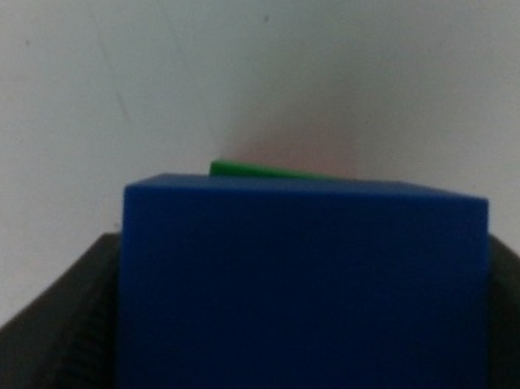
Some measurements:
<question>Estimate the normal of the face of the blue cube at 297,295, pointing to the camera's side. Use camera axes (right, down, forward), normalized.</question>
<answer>(0.05, 0.02, -1.00)</answer>
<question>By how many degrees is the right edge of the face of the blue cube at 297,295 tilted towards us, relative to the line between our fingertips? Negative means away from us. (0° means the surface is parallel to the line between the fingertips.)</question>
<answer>-2</answer>
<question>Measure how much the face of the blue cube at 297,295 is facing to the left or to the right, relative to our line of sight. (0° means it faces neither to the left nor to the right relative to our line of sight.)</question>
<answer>right by 6°</answer>
